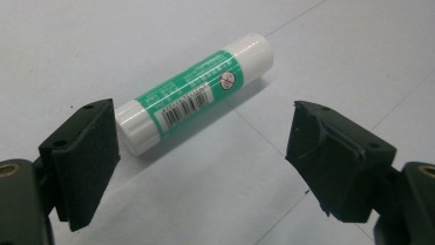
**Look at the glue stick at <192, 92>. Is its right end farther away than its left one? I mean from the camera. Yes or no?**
yes

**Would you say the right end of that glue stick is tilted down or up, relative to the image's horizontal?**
up

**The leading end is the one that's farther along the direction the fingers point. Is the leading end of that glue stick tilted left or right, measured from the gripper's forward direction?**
right

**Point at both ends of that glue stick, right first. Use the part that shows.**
<269, 44> and <120, 136>

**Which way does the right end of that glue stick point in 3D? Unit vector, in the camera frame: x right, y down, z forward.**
[0.75, -0.51, 0.42]

